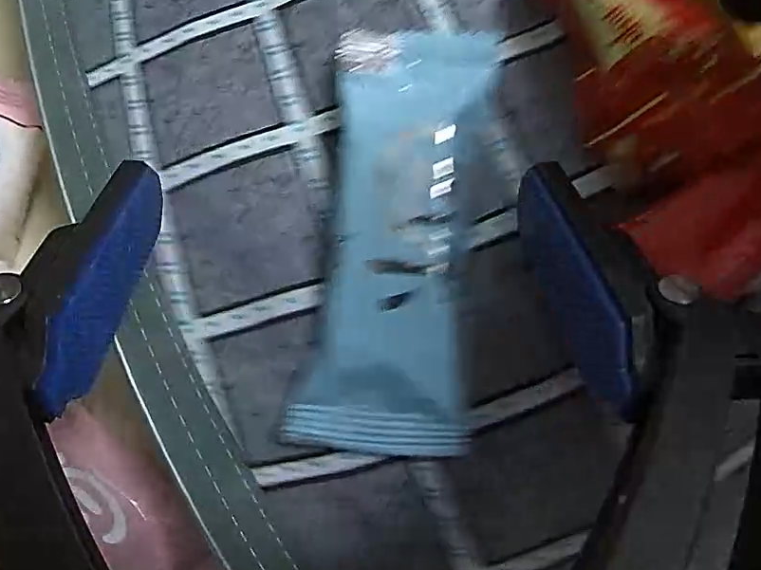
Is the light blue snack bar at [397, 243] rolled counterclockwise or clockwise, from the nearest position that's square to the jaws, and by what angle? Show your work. Ends: upper [410, 26]; lower [376, 456]
Axis, lower to upper (right, down, forward): x=0.08, y=-1.00, z=-0.04
Fingers: x=-0.07, y=-0.66, z=0.75
Result: 7° CW
